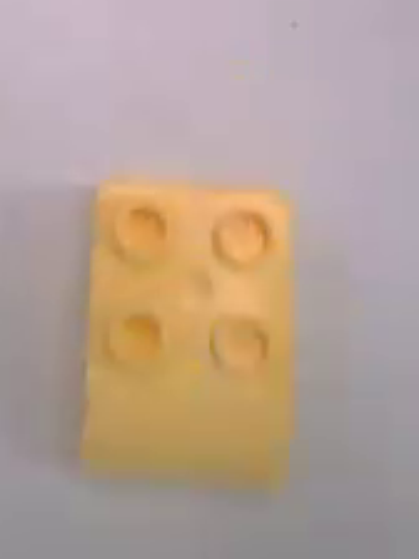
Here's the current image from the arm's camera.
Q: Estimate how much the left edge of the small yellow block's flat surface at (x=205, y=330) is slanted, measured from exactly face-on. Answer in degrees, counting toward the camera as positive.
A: 7
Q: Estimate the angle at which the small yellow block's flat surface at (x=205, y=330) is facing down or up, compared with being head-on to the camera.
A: down by 6 degrees
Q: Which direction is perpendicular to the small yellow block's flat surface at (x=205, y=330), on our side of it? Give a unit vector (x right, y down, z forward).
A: [0.12, 0.05, -0.99]
